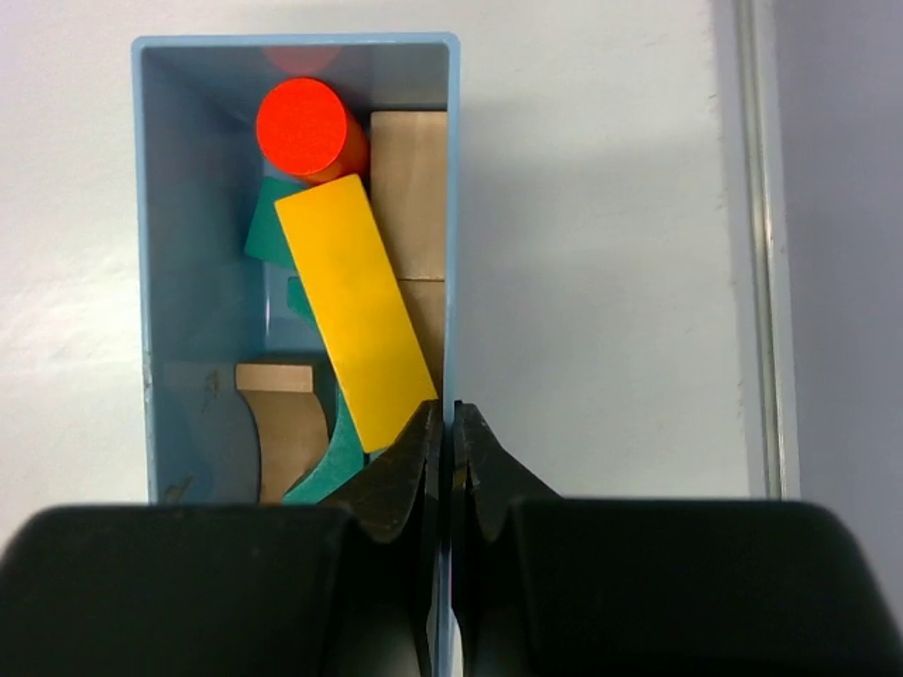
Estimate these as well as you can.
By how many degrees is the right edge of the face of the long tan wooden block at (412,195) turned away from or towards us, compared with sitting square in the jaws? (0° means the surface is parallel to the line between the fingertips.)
6° towards
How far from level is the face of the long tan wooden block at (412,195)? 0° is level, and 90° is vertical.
17°
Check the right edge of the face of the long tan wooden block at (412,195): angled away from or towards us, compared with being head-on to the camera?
Towards
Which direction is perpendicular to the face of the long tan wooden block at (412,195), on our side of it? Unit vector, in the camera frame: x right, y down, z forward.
(-0.11, 0.08, -0.99)
